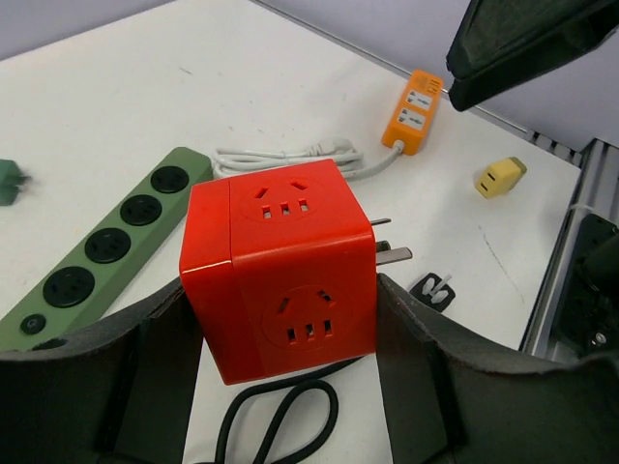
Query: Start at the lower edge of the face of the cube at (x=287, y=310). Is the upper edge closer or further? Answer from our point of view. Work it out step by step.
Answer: Normal (right, down, forward): (0.16, 0.53, -0.84)
Result: Closer
